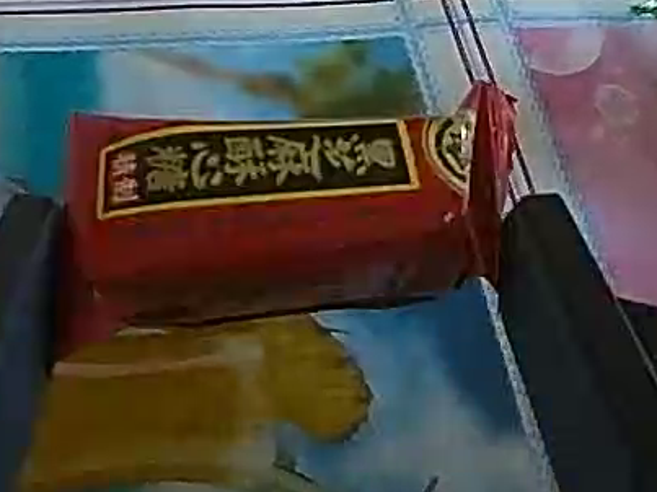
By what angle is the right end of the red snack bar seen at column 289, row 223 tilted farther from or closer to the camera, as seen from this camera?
farther by 7°

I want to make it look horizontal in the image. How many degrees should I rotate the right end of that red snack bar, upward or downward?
turn it down by 4°

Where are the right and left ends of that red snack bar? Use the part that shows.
column 524, row 201 and column 53, row 234

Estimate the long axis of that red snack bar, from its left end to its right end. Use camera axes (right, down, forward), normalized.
x=0.98, y=-0.08, z=0.16

